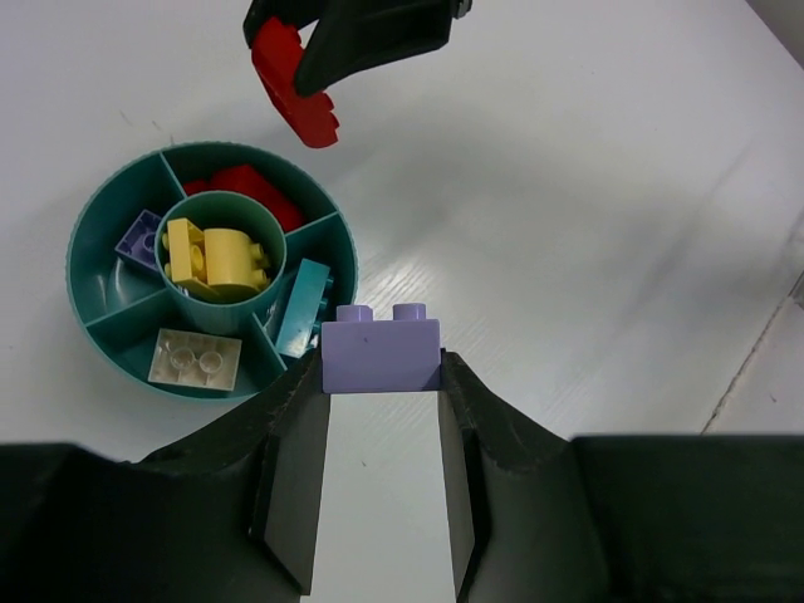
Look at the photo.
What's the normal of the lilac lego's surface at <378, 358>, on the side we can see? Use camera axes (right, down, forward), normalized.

[-0.02, -0.01, -1.00]

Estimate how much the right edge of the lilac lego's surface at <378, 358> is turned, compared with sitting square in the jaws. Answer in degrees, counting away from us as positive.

0

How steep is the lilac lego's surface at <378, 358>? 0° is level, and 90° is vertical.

24 deg

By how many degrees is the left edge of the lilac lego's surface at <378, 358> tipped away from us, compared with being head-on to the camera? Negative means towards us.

4

